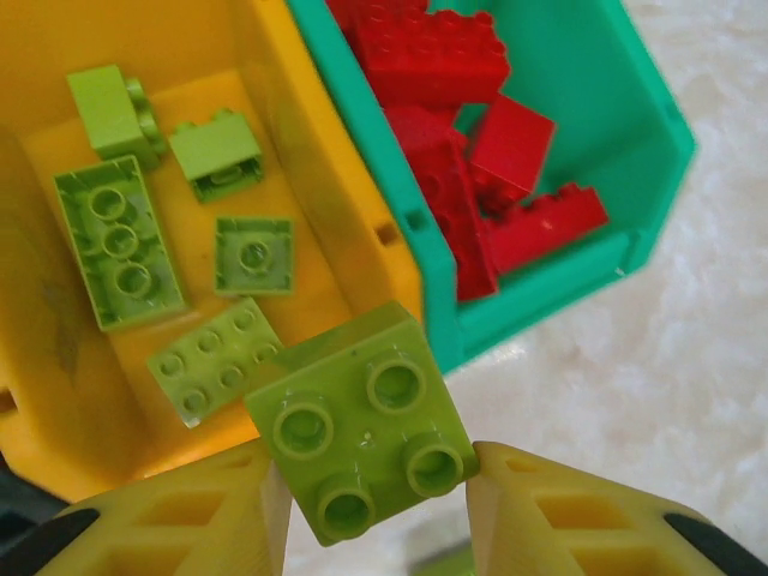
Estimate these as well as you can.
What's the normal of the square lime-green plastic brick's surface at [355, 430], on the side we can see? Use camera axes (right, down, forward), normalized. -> (0.16, 0.14, -0.98)
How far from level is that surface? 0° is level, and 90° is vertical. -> 15 degrees
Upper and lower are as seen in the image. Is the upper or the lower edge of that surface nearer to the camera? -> upper
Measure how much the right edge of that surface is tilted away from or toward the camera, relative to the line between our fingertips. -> away by 9 degrees
